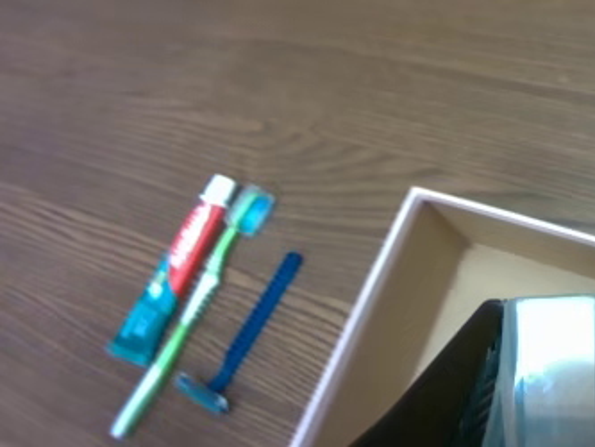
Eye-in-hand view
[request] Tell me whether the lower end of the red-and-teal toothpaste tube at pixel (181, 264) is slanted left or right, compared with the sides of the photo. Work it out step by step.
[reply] Ends: lower (124, 361); upper (230, 178)
Result: left
